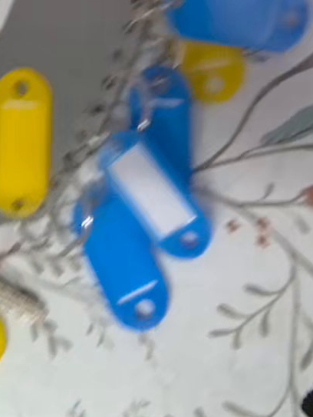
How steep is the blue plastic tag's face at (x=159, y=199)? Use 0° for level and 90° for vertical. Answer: 17°
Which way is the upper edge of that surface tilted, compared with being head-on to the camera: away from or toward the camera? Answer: Toward
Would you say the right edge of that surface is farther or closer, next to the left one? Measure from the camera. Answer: Closer
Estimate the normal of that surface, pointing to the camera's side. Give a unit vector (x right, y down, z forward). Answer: (-0.17, 0.42, -0.89)
